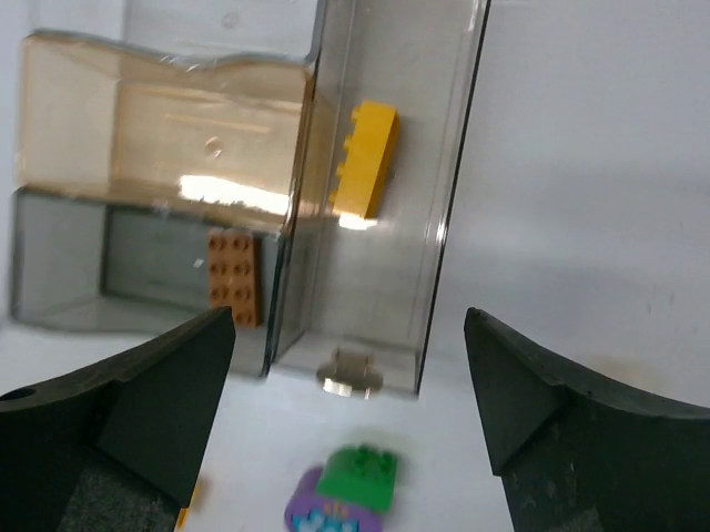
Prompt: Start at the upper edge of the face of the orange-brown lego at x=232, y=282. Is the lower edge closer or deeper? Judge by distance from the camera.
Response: deeper

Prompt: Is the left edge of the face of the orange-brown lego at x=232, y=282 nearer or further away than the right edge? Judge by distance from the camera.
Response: further away

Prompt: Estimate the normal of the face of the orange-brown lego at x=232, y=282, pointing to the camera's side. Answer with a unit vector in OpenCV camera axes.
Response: x=-0.16, y=0.11, z=-0.98

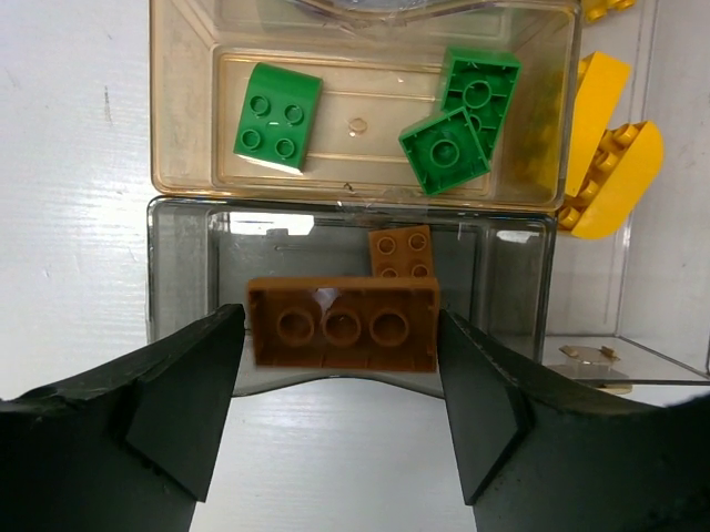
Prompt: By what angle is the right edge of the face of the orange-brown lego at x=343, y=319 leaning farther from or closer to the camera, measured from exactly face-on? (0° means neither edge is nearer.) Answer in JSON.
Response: {"direction": "none", "degrees": 0}

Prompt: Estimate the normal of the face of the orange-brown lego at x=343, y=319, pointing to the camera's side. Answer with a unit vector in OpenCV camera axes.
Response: x=0.02, y=0.35, z=-0.94

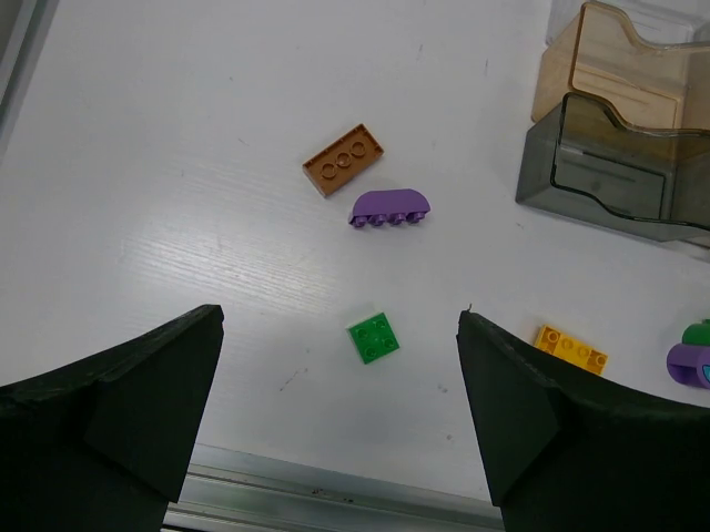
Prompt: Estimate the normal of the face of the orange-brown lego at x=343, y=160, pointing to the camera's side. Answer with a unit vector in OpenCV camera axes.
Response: x=0.15, y=-0.07, z=-0.99

